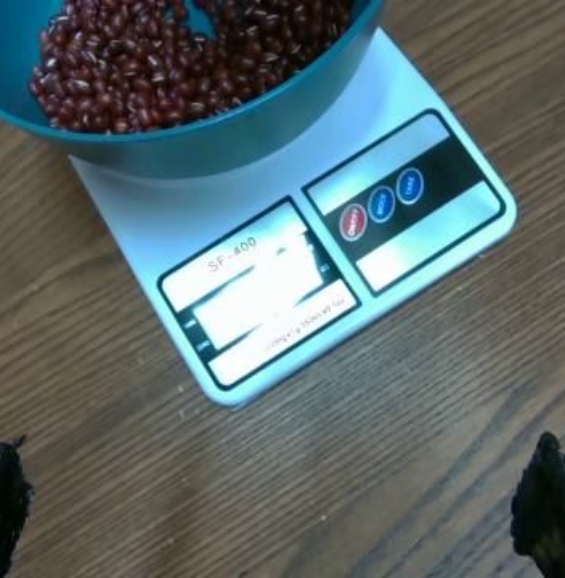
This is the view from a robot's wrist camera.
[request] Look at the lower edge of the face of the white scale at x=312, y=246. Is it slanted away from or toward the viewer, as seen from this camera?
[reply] toward the viewer
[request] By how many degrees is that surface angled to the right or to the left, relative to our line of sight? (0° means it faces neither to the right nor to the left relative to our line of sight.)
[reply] 1° to the left
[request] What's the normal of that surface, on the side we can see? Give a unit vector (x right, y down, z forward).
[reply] (-0.07, -0.18, -0.98)
